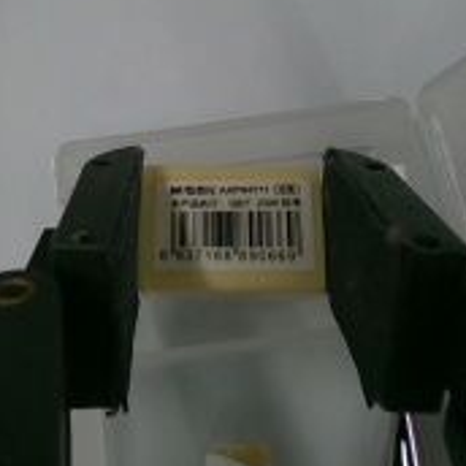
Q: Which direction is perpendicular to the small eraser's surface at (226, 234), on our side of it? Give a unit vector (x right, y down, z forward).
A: [0.02, -0.19, -0.98]
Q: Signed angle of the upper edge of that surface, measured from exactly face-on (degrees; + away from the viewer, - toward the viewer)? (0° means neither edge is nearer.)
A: 11
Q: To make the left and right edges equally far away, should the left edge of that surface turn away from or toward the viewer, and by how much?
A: 0 deg
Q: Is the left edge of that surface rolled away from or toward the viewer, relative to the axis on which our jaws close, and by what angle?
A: 5 deg away
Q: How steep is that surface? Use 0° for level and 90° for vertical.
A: 4 deg
